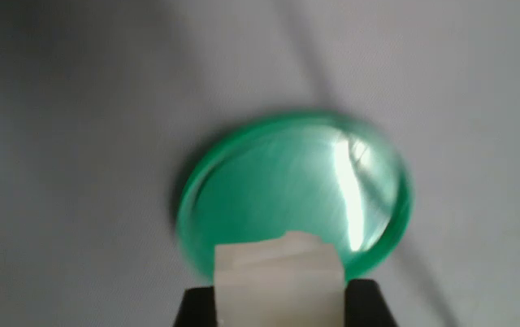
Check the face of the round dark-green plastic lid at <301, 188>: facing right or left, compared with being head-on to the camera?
right

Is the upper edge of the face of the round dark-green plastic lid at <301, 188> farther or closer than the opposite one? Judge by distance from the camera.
closer

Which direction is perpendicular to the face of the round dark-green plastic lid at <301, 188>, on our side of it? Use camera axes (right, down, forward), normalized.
[0.14, 0.52, -0.84]

